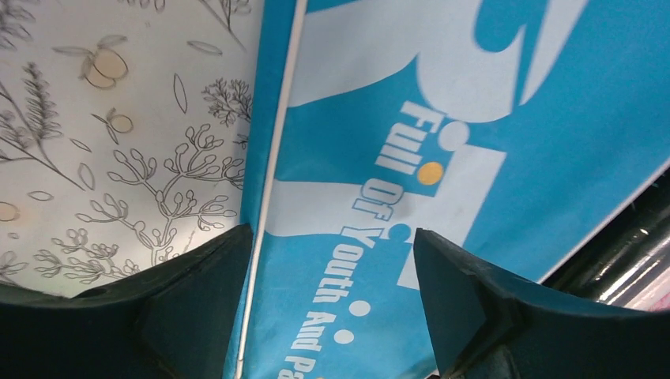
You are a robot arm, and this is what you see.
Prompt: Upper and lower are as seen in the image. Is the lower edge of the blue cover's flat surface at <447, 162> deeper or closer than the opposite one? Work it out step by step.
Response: Normal (right, down, forward): x=0.13, y=0.51, z=-0.85
Result: Deeper

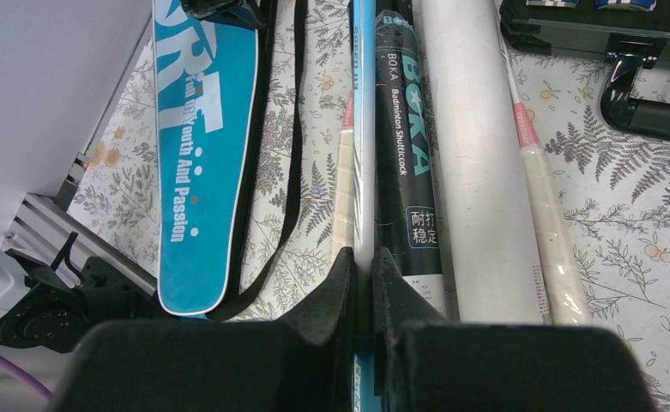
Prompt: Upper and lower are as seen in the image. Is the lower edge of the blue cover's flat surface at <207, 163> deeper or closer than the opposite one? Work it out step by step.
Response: Normal (right, down, forward): x=-0.43, y=-0.21, z=-0.88
Result: Closer

